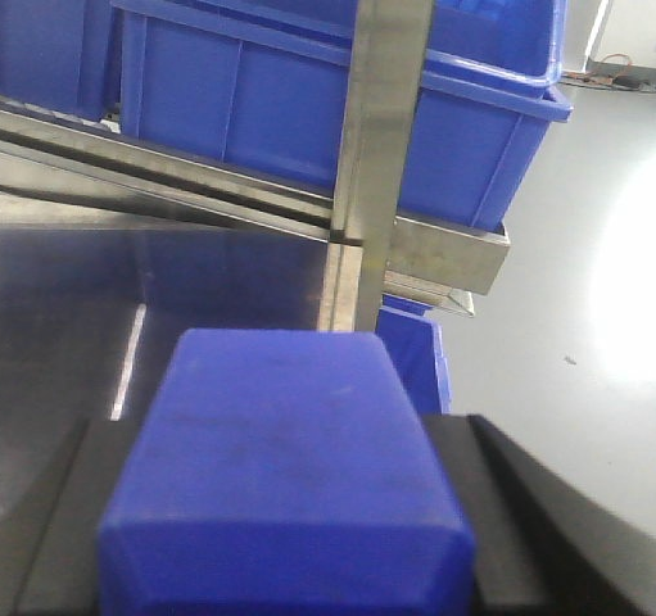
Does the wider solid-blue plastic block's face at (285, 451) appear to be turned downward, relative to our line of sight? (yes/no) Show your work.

Normal (right, down, forward): [0.02, -0.92, -0.40]
Result: no

